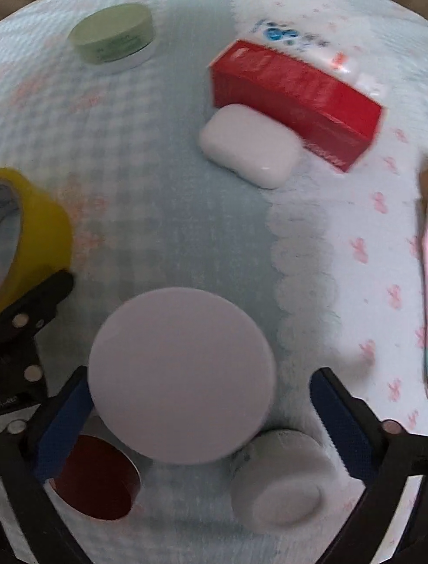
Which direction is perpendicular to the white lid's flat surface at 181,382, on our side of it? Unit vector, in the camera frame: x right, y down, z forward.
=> [0.02, -0.13, -0.99]
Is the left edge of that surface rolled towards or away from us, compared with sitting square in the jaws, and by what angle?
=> away from us by 1°
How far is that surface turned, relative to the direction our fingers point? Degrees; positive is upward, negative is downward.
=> 19
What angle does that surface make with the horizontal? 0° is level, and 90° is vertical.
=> 2°
